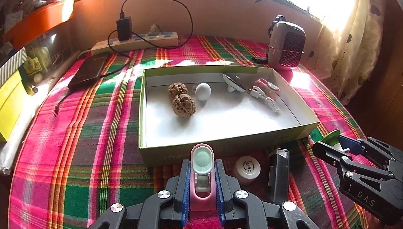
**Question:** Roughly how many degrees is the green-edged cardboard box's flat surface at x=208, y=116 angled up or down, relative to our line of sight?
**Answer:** up by 44°

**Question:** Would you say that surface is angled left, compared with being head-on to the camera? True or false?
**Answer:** false

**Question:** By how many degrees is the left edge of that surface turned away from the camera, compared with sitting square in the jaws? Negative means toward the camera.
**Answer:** -5

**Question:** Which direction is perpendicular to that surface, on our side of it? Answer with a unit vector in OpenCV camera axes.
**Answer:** x=0.11, y=-0.70, z=-0.71

